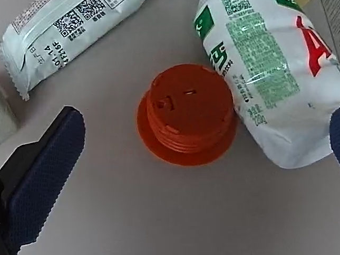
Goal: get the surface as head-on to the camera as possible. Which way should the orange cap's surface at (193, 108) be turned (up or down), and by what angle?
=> turn it down by 26°
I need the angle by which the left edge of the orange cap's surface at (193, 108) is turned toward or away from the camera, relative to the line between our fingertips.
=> toward the camera by 6°
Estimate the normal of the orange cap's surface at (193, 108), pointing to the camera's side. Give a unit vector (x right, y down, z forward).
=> (0.02, -0.38, -0.92)
